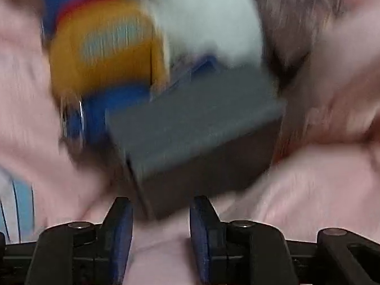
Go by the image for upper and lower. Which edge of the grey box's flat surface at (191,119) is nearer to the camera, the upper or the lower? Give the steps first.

Normal (right, down, forward): [-0.06, -0.54, -0.84]
Result: Lower

